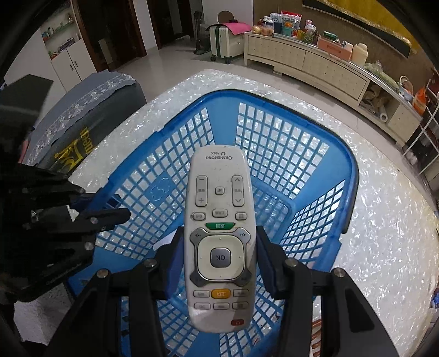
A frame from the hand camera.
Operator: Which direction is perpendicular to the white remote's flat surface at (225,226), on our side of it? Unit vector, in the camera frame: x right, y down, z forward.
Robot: x=0.04, y=-0.42, z=-0.91
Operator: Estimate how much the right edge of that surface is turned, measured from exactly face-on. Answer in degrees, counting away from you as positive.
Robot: 4
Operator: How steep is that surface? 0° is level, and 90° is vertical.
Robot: 8 degrees.
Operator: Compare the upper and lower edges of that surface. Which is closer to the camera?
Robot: The lower edge.
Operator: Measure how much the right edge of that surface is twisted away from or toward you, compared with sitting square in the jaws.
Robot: Away from me by 3 degrees.
